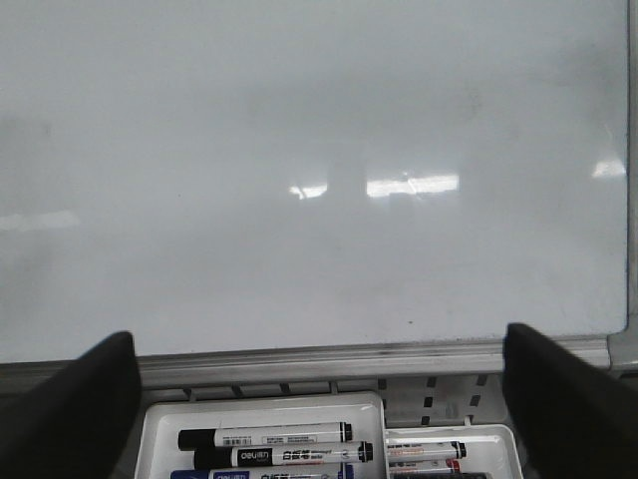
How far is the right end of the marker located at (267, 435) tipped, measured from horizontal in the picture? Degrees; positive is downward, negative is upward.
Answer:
-3
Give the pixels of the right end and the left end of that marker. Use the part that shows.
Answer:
(352, 431) and (178, 440)
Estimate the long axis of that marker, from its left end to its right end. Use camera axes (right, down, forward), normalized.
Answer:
(1.00, -0.07, -0.07)
